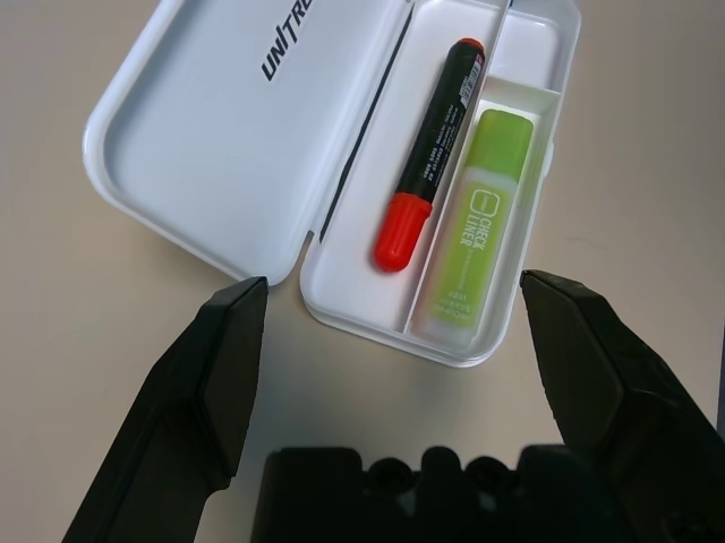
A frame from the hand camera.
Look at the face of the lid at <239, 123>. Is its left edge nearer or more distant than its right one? nearer
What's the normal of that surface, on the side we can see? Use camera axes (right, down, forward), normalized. (0.83, 0.12, -0.54)
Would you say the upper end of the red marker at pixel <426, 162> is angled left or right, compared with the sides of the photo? right
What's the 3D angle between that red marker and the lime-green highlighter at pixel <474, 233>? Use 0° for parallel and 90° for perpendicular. 3 deg
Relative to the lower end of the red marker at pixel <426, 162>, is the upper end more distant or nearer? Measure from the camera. more distant
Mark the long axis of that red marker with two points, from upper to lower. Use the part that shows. <475, 40> and <384, 270>
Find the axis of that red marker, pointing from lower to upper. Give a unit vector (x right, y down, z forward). (0.36, -0.89, 0.28)
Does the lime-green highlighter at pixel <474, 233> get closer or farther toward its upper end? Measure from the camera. farther
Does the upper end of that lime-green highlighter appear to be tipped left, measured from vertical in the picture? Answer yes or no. no
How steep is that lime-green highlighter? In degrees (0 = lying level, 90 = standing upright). 2 deg
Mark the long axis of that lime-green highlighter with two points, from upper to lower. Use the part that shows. <508, 112> and <442, 345>
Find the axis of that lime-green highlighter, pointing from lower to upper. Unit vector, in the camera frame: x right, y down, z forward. (0.32, -0.91, 0.27)
